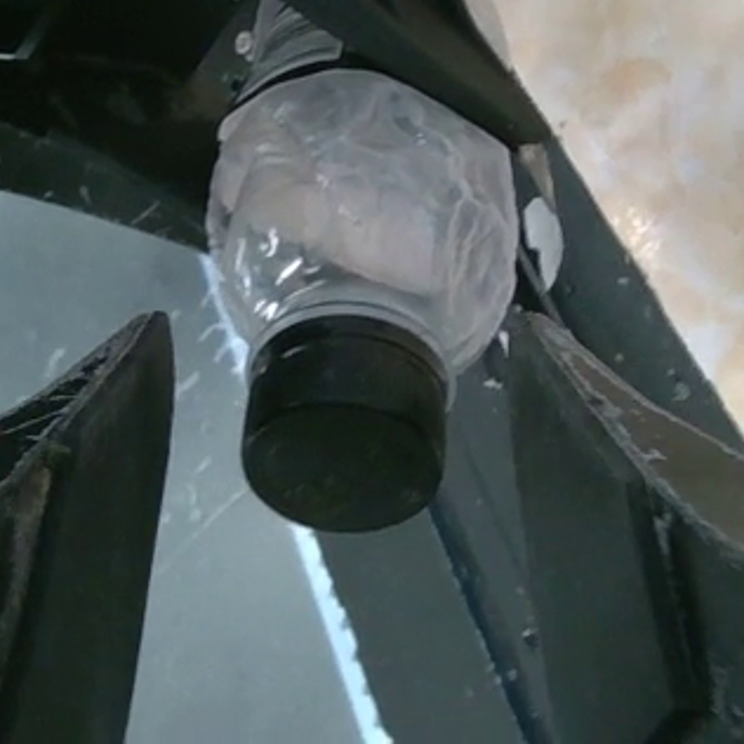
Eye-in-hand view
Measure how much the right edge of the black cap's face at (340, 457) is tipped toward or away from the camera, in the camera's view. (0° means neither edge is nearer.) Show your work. Normal (right, down, forward): (-0.06, 0.66, -0.75)
Result: 7 degrees toward the camera
